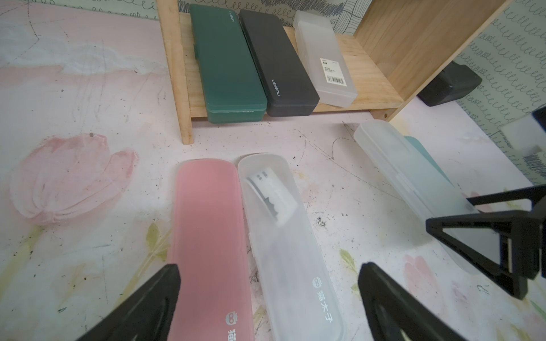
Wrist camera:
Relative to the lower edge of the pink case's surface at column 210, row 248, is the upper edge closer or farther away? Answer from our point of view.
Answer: farther away
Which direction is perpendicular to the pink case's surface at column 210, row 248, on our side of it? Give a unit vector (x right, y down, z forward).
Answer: x=0.27, y=-0.52, z=-0.81
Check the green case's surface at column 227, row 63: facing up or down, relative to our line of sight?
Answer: up
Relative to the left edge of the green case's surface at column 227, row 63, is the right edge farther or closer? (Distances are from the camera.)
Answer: farther
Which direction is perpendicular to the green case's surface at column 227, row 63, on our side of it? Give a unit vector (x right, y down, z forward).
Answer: x=0.25, y=-0.48, z=-0.84
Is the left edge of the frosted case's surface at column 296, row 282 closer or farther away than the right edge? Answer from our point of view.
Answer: closer
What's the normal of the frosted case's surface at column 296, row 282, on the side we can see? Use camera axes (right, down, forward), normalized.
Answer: x=0.22, y=-0.52, z=-0.83
